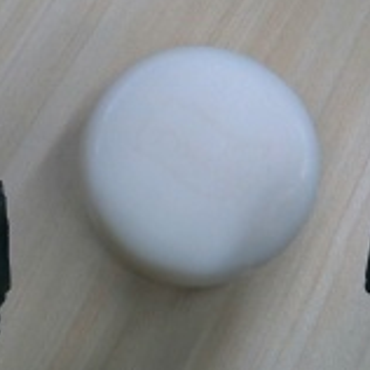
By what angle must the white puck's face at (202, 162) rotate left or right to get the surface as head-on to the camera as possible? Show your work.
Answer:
Normal (right, down, forward): x=0.10, y=-0.19, z=-0.98
Result: turn it left by 8°
